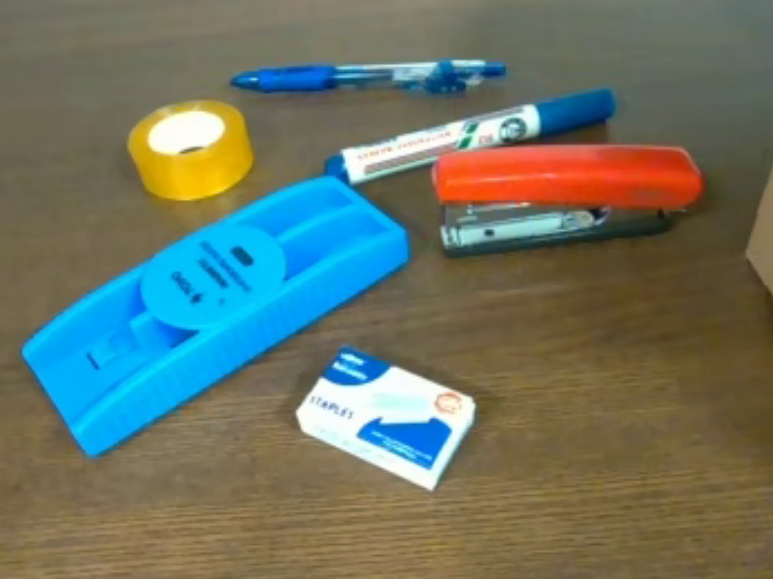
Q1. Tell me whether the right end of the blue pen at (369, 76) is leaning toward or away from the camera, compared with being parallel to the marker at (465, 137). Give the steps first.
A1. Ends: right (506, 74); left (232, 80)
Axis, left to right (right, down, forward): (0.99, 0.01, -0.10)
Other ends: right (614, 100); left (326, 172)
Other axis, left to right: (0.95, -0.26, 0.17)
Result: Toward.

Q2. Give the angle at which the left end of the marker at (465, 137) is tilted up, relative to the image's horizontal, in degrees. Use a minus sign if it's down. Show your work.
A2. Ends: left (326, 172); right (614, 100)
Result: -14

